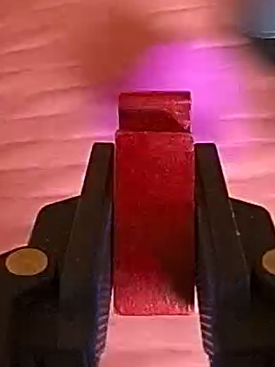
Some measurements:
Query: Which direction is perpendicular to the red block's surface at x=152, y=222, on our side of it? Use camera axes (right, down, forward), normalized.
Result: (0.01, -0.06, -1.00)
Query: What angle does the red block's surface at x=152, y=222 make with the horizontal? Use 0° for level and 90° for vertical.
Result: 22 degrees
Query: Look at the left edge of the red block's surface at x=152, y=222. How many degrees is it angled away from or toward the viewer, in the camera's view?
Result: Toward the viewer by 2 degrees
